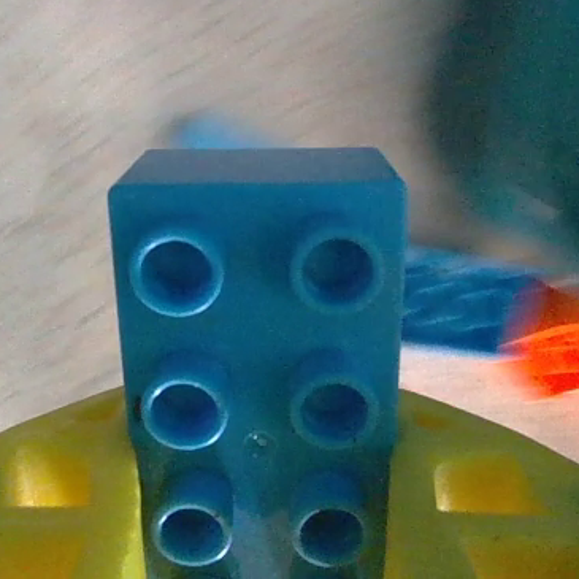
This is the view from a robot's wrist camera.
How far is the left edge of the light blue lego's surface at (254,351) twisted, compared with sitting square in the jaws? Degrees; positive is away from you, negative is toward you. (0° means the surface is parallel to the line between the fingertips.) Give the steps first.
Normal (right, down, forward): [0.06, 0.39, -0.92]
Line between the fingertips: [1.00, 0.00, 0.03]
Result: -2
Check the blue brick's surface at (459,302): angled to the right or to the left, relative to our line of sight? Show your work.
Normal (right, down, forward): [0.29, 0.23, -0.93]
Result: to the right
